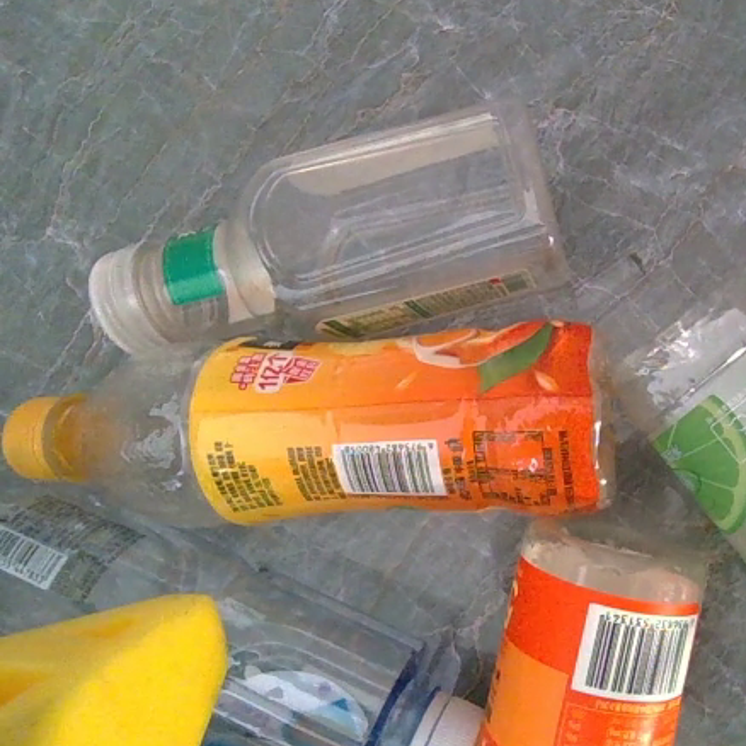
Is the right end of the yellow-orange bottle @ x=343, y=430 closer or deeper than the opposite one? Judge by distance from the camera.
Closer.
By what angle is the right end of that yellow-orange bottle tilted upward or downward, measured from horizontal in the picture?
3° up.
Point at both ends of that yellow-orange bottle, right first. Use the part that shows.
x=608, y=415 and x=4, y=450
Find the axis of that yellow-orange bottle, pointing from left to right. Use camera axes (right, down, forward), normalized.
[0.92, -0.07, -0.38]
